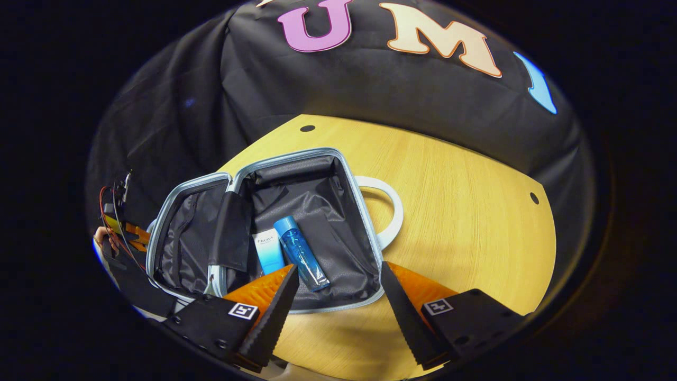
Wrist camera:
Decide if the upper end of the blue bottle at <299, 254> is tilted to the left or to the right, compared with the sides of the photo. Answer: To the left
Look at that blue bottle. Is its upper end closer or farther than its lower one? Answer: Farther
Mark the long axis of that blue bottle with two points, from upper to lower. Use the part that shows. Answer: <281, 218> and <320, 289>
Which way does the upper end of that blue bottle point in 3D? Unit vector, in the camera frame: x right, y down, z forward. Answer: [-0.49, -0.74, 0.46]
